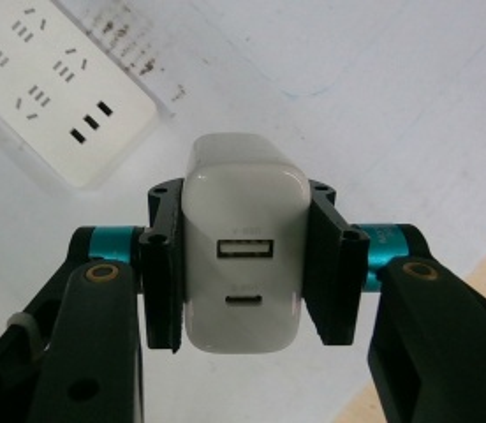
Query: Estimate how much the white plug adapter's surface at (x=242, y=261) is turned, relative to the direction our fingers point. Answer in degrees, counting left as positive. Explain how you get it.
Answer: Normal (right, down, forward): (0.13, 0.27, -0.95)
Fingers: (-0.11, -0.31, 0.94)
Result: -1
